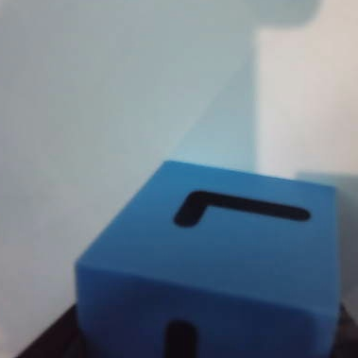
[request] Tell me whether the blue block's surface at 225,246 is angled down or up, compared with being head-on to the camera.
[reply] Up
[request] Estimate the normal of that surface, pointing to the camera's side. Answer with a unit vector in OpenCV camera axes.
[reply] (0.03, -0.90, -0.43)
